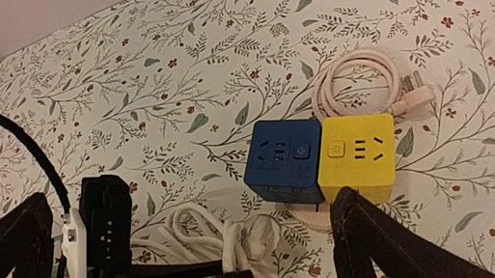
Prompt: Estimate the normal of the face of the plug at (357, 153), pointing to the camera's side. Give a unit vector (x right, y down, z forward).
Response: x=-0.31, y=-0.40, z=-0.86

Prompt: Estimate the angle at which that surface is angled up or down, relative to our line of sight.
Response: up by 21 deg

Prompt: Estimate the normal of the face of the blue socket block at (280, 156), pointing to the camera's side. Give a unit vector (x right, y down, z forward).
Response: x=-0.34, y=-0.39, z=-0.86

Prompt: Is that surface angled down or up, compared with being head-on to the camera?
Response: up

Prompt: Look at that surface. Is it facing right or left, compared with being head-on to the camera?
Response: left

